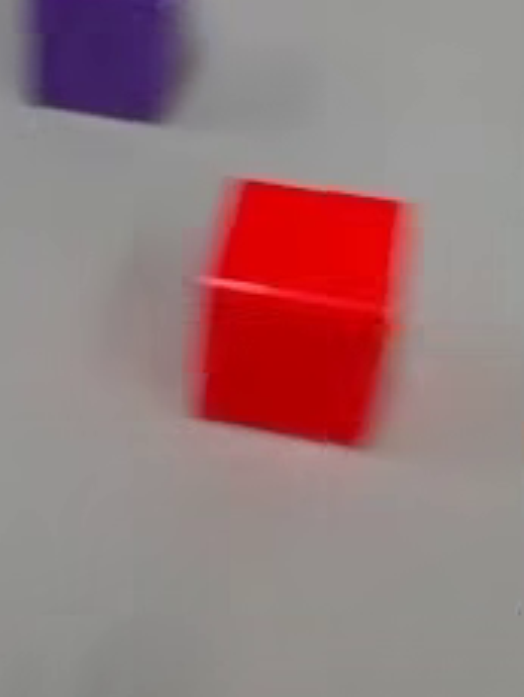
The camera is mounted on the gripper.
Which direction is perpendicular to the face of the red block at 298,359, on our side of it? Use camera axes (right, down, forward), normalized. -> [-0.13, 0.50, -0.85]
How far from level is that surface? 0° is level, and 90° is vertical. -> 79 degrees
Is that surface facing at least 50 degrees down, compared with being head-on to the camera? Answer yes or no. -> no
